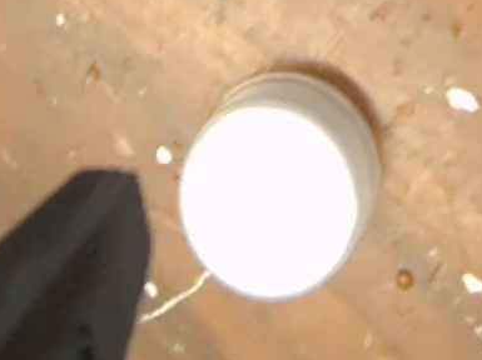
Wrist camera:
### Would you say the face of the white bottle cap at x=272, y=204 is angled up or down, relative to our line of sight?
down

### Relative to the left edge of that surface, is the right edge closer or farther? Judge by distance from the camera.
closer

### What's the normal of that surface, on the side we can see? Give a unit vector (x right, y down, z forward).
[-0.26, 0.34, -0.90]

